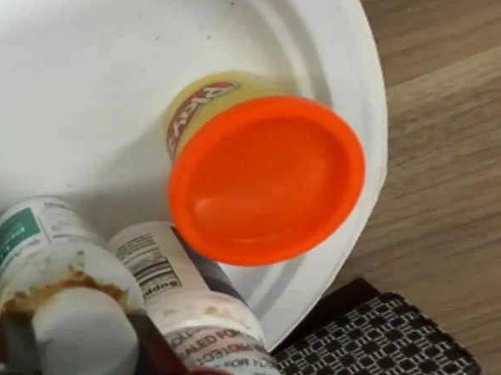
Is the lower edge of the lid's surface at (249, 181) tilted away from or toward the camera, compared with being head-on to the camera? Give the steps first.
Normal (right, down, forward): (0.29, 0.38, -0.88)
Result: Away from the camera.
